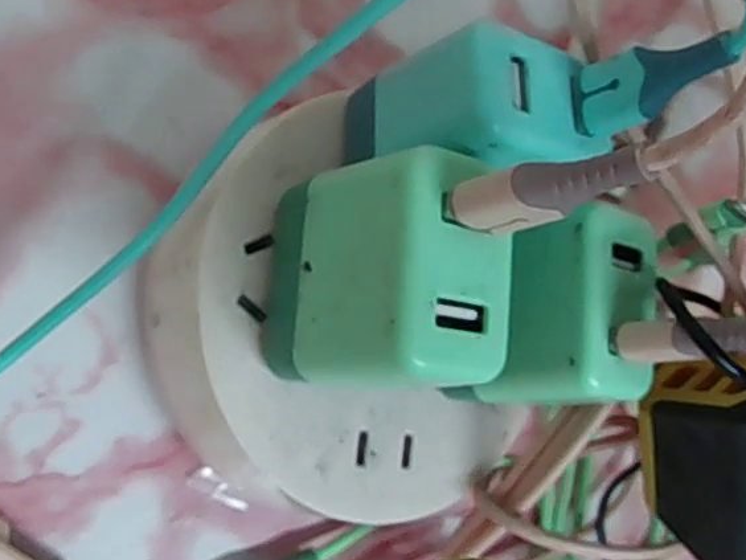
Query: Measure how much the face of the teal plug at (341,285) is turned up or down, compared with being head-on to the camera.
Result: Up by 9°.
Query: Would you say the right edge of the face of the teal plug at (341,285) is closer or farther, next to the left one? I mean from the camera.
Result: Closer.
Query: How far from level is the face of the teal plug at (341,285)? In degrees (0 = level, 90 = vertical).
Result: 80°.
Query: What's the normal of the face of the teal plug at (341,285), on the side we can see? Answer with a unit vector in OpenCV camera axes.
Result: x=-0.74, y=-0.11, z=-0.66
